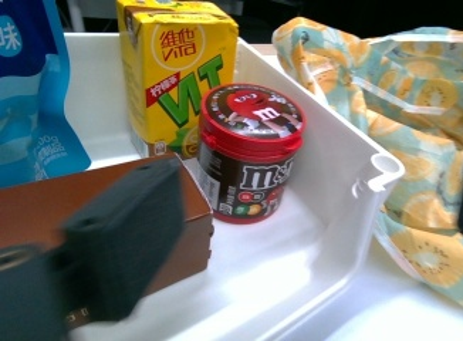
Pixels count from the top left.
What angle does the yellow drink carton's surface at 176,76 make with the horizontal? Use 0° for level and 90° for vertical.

87 deg

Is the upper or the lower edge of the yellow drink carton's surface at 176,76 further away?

the lower edge

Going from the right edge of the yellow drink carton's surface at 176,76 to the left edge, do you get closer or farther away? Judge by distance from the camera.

closer

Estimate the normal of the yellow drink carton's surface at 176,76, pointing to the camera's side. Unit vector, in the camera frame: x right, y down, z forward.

x=0.51, y=0.59, z=-0.63

